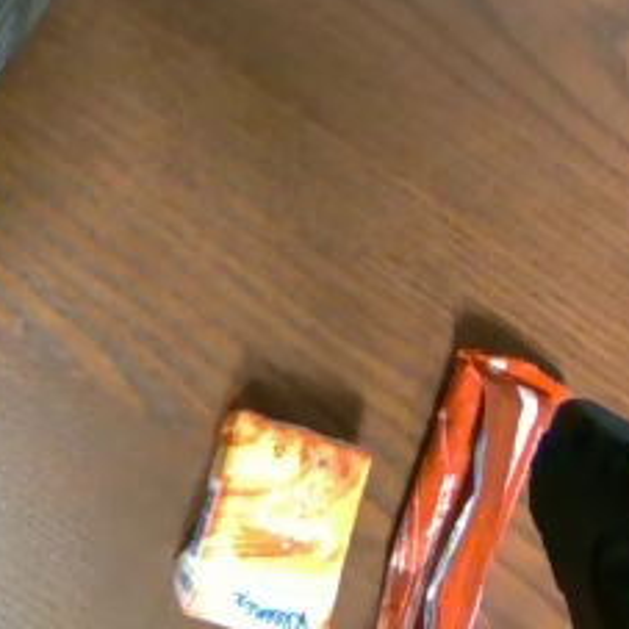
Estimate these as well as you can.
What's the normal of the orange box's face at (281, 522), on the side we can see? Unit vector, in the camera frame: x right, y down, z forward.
[0.27, 0.00, -0.96]
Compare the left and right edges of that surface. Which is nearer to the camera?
the left edge
